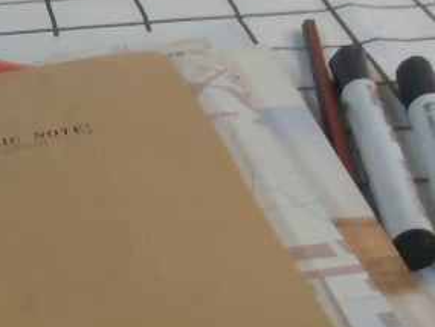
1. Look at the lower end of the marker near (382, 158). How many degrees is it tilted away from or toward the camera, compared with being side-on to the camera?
toward by 55 deg
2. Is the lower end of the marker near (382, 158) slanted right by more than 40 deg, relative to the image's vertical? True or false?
false
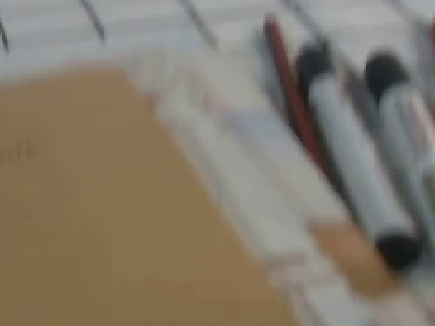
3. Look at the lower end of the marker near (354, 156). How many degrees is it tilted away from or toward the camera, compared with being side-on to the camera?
toward by 56 deg
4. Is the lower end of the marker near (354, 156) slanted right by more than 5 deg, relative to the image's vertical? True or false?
true
